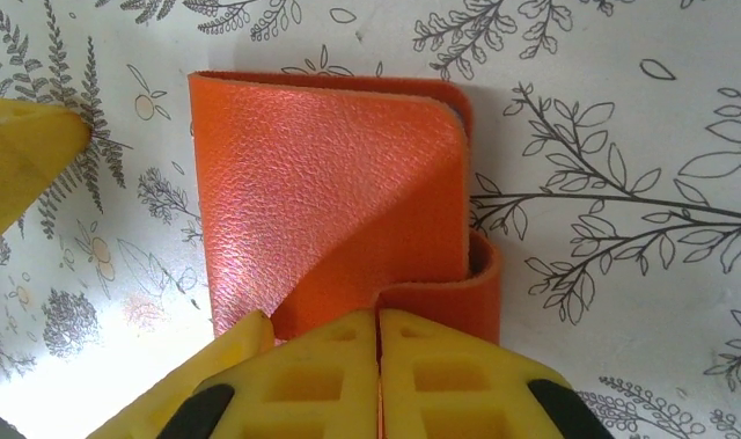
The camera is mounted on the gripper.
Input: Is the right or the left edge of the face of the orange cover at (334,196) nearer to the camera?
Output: the right edge
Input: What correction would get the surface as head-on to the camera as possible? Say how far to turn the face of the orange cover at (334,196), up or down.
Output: turn it up by 25°
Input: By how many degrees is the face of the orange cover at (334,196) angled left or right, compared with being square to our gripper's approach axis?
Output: left by 28°
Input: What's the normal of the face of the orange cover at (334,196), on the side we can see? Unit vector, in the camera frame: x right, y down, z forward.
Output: x=-0.46, y=0.40, z=-0.79
